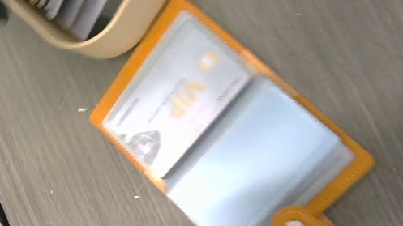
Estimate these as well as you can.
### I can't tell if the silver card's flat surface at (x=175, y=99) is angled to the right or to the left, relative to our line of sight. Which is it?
to the left

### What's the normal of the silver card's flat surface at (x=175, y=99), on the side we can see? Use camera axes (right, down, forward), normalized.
[-0.28, -0.11, -0.95]

